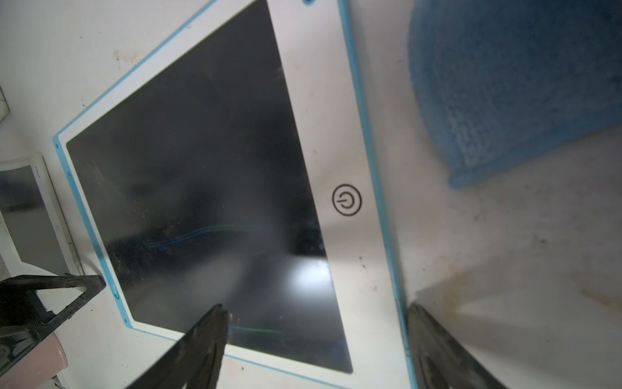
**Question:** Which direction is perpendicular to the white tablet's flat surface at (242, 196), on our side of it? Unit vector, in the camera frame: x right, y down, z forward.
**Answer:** (-0.42, 0.25, -0.87)

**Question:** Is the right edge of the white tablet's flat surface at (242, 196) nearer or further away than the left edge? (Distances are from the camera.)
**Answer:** nearer

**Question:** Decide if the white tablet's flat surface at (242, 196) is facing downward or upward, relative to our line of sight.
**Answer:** downward

